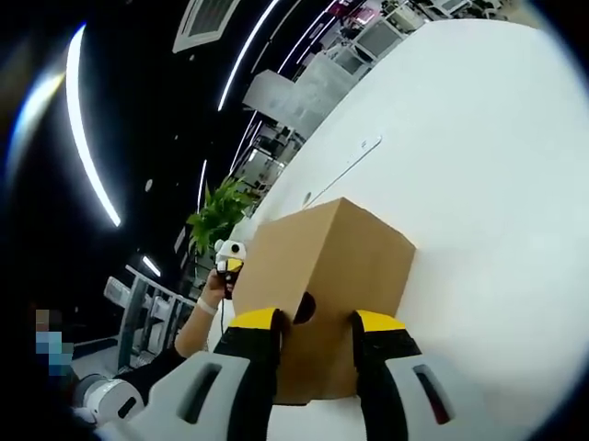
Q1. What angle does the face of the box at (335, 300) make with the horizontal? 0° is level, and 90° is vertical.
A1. 86°.

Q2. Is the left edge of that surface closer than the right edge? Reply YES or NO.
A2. YES

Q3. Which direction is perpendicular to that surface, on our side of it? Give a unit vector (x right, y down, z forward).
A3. (0.32, -0.16, -0.93)

